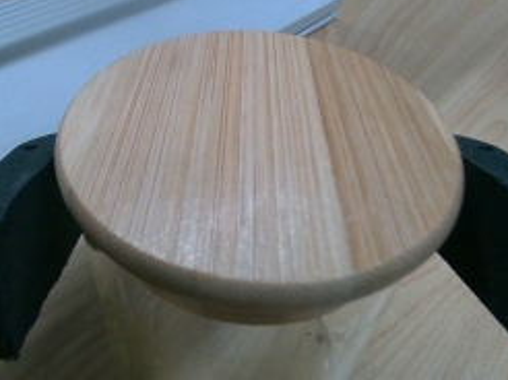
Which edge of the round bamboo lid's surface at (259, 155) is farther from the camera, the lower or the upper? Upper
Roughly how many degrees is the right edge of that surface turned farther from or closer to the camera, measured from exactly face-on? Farther by 9 degrees
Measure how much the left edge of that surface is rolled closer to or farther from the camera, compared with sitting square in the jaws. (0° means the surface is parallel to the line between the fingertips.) Closer by 1 degree
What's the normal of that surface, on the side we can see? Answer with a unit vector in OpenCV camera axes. (0.10, -0.70, -0.71)
